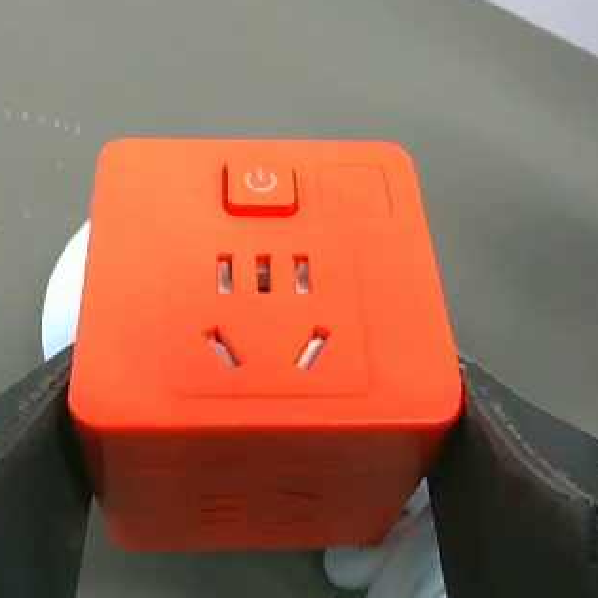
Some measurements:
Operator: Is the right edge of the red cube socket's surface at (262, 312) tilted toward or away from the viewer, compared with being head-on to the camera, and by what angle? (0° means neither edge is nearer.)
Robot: 5° away
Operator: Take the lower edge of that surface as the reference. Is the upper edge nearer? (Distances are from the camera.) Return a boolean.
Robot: false
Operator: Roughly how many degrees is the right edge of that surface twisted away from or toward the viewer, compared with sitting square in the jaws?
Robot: 5° away
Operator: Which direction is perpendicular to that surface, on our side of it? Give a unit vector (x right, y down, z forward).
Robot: (0.11, -0.52, -0.85)
